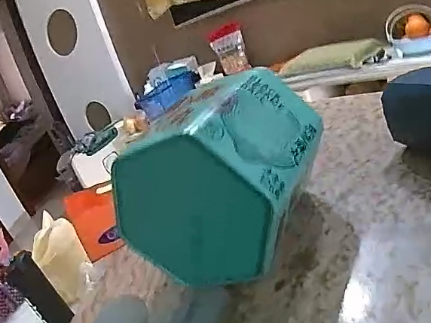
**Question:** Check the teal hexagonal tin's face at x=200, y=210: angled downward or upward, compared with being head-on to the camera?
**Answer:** down

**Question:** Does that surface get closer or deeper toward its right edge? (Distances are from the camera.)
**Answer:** closer

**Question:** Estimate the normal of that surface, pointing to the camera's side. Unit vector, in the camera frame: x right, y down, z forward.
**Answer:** [-0.42, 0.51, -0.75]

